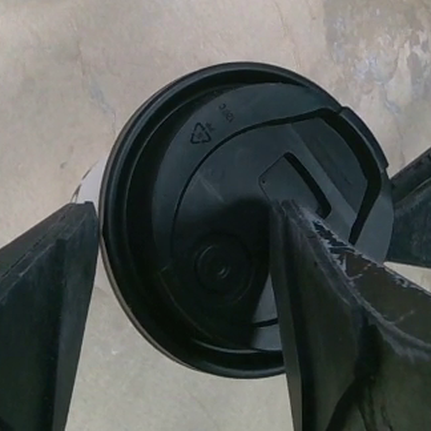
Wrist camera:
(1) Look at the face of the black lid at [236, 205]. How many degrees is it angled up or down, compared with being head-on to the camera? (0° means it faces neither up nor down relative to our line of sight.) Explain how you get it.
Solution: Normal (right, down, forward): x=0.30, y=-0.01, z=-0.95
Result: 1° up
